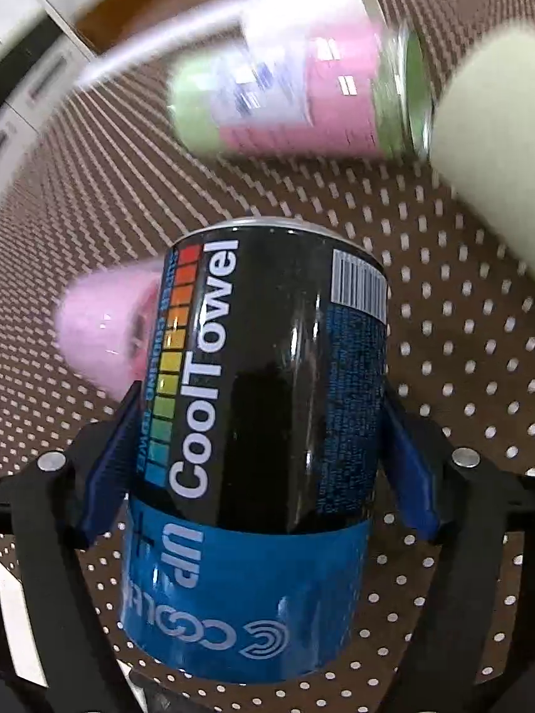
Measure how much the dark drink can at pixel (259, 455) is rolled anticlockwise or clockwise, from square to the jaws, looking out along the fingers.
7° clockwise
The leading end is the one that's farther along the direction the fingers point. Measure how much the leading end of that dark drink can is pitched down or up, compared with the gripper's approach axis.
57° up
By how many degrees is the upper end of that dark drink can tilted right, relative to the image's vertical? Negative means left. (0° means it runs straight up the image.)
6
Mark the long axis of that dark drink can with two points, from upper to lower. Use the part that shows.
(283, 219) and (231, 681)
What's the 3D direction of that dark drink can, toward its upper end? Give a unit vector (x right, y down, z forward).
[0.10, -0.99, 0.14]
